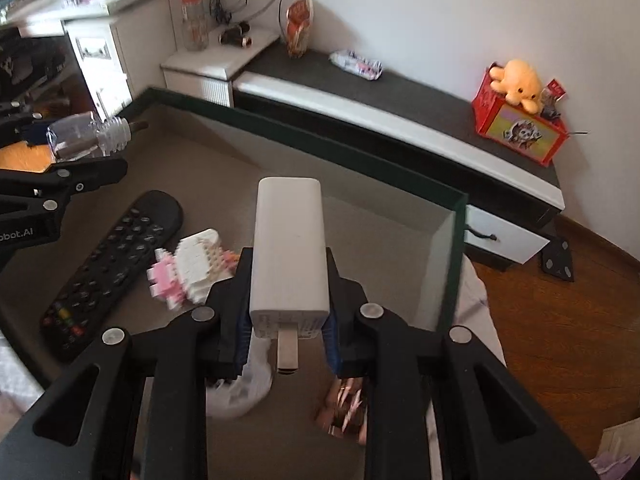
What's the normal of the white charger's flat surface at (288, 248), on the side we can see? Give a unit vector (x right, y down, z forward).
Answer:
x=0.09, y=-0.52, z=-0.85
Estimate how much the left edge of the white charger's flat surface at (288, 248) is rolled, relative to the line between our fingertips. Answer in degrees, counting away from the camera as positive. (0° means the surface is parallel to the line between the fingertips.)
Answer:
1
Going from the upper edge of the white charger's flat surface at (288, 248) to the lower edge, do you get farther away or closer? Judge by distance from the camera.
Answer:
closer
